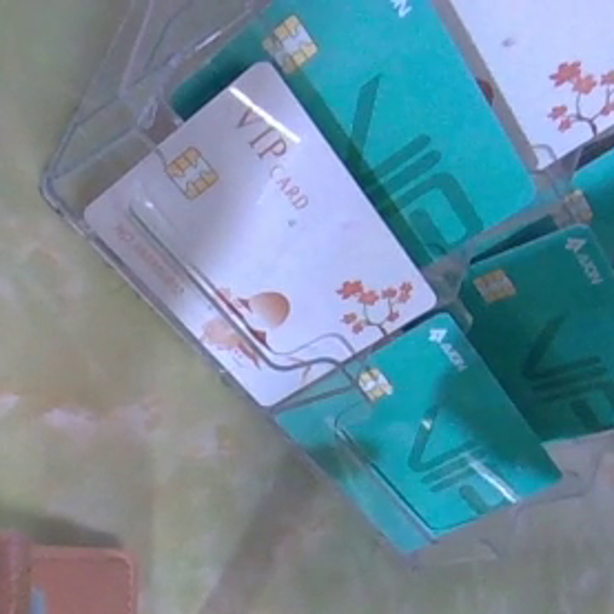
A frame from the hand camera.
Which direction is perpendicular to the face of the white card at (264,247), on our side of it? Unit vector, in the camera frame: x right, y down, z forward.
(0.21, 0.54, -0.81)
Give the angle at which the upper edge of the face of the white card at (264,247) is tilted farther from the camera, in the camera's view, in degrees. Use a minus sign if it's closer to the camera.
-30
